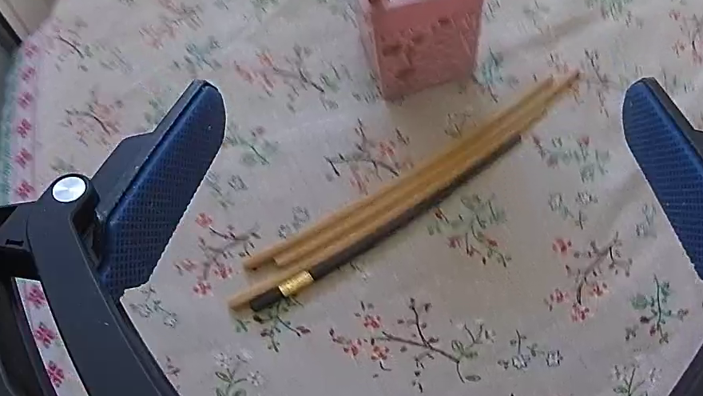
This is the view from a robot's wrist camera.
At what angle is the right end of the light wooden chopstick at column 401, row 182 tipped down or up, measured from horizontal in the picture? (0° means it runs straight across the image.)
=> 31° up
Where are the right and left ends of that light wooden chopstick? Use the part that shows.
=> column 551, row 81 and column 243, row 266
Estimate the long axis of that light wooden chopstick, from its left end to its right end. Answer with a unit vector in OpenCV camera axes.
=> (0.86, -0.51, 0.07)
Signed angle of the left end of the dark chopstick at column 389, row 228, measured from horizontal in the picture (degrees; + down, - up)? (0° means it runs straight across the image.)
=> 33
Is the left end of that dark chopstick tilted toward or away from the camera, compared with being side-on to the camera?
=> toward
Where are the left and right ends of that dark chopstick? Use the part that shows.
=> column 249, row 308 and column 521, row 134
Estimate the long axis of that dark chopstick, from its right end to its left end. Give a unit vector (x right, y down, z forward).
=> (-0.84, 0.54, -0.11)
